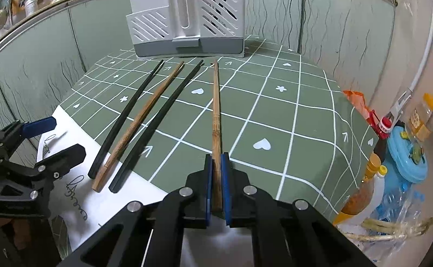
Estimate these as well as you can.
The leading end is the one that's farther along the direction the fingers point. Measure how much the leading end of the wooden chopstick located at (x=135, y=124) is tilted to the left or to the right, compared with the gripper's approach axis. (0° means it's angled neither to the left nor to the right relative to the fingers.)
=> 14° right
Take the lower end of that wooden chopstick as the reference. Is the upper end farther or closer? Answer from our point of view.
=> farther
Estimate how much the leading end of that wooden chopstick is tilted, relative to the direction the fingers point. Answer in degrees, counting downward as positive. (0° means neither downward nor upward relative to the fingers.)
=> -29
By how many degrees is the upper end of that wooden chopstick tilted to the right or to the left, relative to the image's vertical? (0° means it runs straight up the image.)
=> 35° right
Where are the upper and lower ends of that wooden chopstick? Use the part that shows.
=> (x=184, y=62) and (x=95, y=190)
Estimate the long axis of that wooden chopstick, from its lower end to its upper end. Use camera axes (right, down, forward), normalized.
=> (0.21, -0.73, 0.65)
